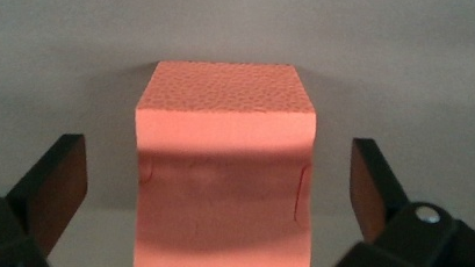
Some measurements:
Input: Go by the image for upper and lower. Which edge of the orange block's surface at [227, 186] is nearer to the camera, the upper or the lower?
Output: Upper
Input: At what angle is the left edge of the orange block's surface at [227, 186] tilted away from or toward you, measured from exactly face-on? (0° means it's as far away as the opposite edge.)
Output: 0°
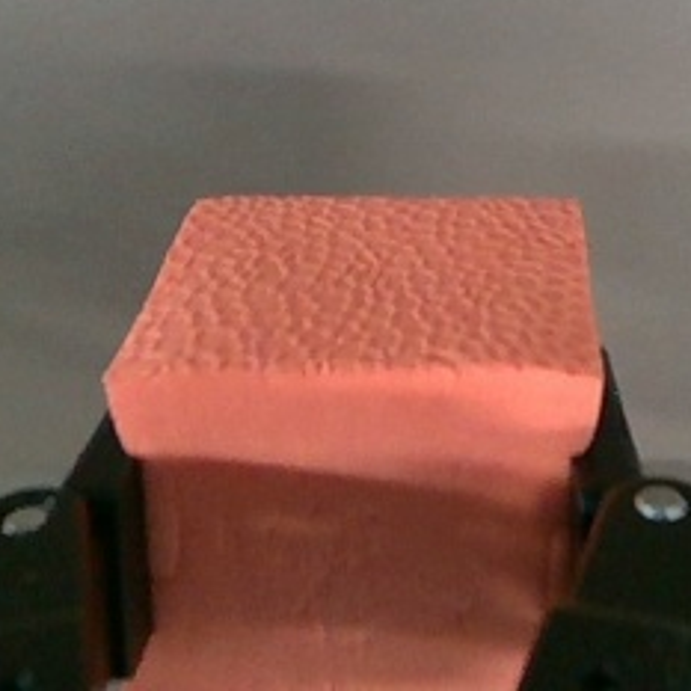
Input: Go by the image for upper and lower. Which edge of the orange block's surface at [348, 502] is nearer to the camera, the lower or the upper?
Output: Upper
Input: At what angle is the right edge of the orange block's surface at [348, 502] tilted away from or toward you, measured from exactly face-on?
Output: Toward by 6°
